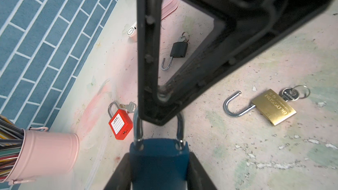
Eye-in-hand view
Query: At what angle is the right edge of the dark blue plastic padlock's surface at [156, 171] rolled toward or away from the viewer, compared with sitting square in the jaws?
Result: 3 degrees toward the viewer.
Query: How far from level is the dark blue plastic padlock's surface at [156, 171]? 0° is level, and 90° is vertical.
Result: 47 degrees.
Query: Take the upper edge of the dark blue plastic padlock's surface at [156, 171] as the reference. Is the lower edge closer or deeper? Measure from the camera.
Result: Deeper.
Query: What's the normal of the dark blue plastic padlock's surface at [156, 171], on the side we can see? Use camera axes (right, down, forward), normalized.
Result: [0.03, 0.33, -0.94]
